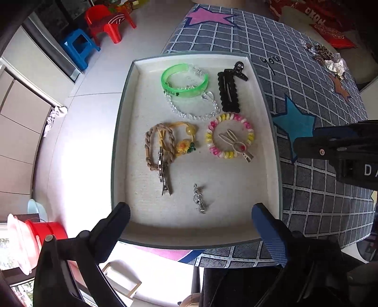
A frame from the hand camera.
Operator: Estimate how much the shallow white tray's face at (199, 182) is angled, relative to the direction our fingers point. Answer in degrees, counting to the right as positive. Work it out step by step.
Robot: Normal (right, down, forward): [-0.06, -0.24, -0.97]
Fingers: [0.00, -0.21, 0.98]
Result: -4
